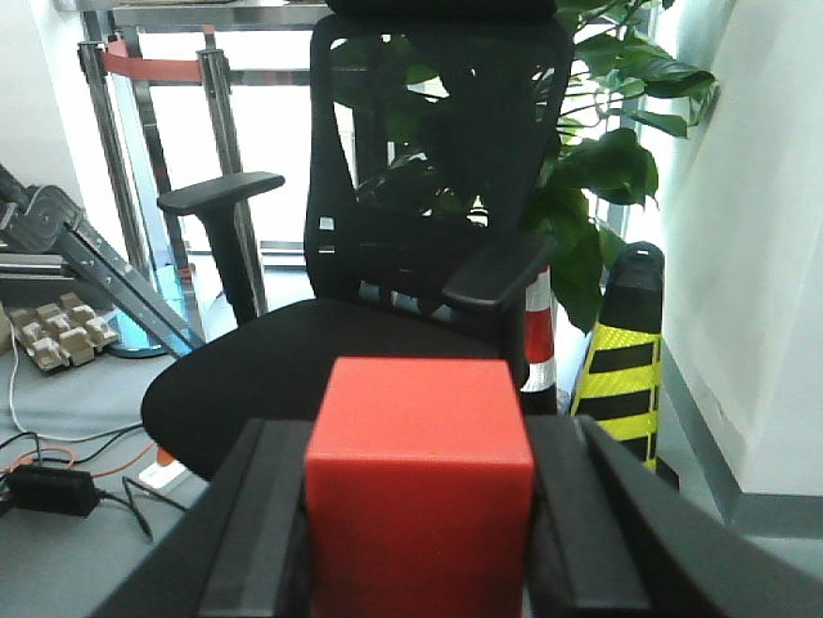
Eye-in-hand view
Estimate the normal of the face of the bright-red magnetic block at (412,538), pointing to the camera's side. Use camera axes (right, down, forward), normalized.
x=-0.01, y=0.43, z=-0.90

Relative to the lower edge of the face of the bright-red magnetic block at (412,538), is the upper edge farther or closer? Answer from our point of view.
closer

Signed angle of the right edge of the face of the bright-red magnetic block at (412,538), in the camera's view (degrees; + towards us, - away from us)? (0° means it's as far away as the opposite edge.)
1

